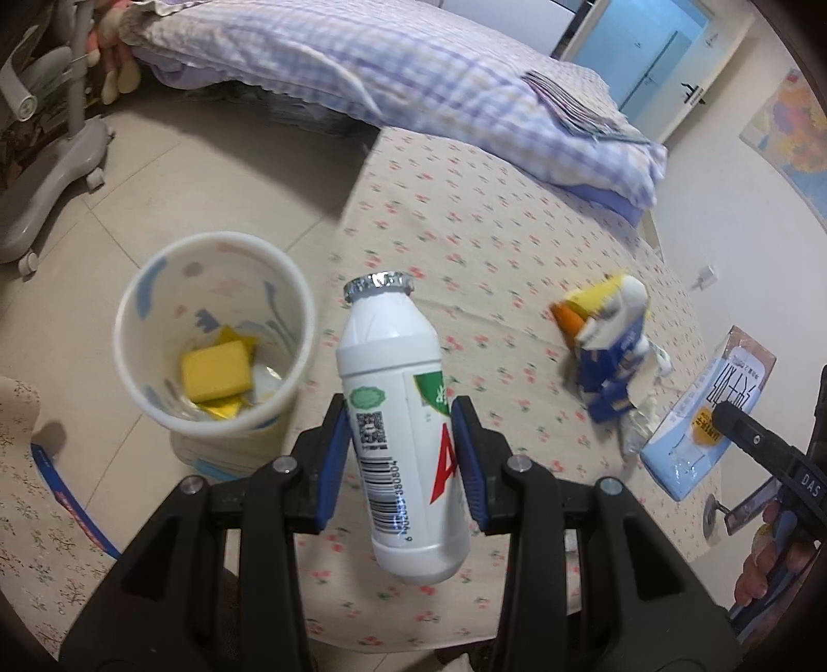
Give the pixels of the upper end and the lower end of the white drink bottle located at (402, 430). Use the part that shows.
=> (374, 273) and (433, 583)
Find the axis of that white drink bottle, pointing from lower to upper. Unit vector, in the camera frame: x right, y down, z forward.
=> [-0.19, -0.97, 0.13]
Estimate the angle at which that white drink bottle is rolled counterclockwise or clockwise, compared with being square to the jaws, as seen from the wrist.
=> CCW by 12 degrees
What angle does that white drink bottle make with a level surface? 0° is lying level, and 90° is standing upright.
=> 13 degrees
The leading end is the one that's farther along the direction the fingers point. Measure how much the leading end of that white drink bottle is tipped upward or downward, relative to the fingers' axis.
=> up by 65 degrees
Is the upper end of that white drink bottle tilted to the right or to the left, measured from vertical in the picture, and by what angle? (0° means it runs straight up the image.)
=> left by 11 degrees
